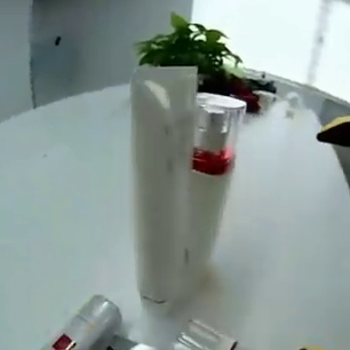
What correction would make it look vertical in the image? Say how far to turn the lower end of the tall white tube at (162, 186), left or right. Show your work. Ends: lower (162, 308); upper (166, 66)
Result: turn it 1 degree right
